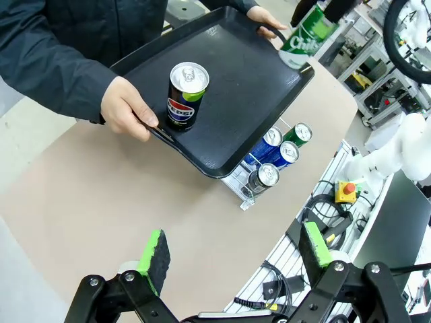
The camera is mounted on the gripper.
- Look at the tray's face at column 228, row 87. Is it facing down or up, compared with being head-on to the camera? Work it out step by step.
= Normal (right, down, forward): x=0.22, y=-0.30, z=-0.93
Result: Up
